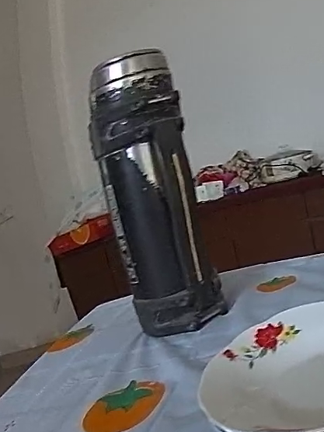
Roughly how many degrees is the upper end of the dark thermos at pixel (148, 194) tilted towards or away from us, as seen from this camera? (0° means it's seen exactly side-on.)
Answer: 0 degrees
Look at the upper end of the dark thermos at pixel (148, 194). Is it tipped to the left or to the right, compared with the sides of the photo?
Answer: left
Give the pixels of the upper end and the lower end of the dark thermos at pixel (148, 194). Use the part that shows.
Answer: (127, 53) and (186, 334)
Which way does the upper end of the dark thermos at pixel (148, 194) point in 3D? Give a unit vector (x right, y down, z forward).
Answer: x=-0.27, y=-0.96, z=-0.06
